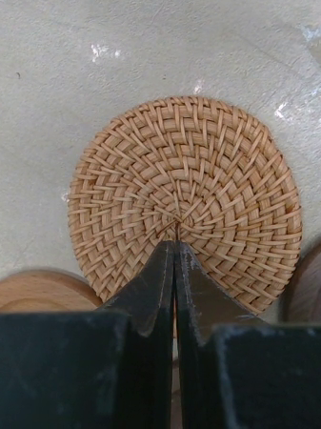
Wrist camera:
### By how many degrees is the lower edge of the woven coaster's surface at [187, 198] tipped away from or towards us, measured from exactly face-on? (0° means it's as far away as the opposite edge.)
Away by 4 deg

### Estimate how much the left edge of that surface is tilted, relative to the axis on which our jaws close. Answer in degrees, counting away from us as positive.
11

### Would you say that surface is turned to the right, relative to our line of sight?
No

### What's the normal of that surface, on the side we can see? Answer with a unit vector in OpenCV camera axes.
(-0.24, 0.11, -0.97)

